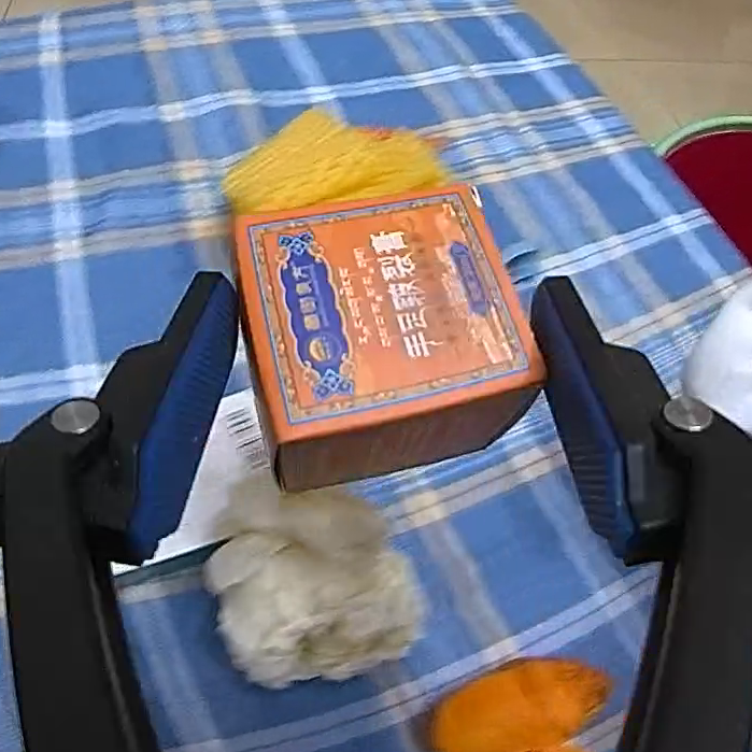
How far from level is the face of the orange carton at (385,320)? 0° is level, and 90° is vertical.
13 degrees
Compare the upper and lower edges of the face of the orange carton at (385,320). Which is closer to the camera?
The lower edge
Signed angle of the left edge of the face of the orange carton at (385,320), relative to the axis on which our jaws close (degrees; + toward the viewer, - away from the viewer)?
5
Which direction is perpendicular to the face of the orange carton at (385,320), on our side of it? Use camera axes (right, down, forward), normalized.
[0.09, -0.27, -0.96]
